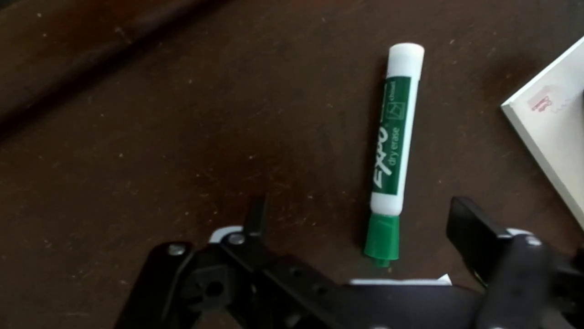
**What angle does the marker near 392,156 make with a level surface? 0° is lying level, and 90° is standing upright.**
0 deg

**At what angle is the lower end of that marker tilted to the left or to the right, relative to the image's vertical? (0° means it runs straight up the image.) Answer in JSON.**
{"direction": "left", "degrees": 8}

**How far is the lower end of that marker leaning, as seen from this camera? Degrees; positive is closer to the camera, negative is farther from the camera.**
4

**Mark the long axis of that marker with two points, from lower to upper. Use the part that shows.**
376,265 and 408,43

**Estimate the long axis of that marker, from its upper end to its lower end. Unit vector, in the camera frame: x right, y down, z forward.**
(-0.14, 0.99, 0.00)

